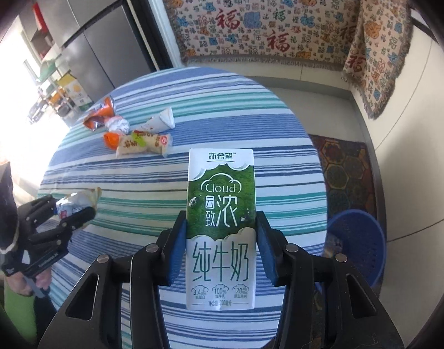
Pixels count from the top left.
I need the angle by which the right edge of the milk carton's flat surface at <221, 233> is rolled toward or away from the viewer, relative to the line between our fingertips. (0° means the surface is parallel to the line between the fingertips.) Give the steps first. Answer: Normal (right, down, forward): (0.04, -0.31, -0.95)
Line between the fingertips: (1.00, 0.00, 0.01)
Result: Away by 2°.
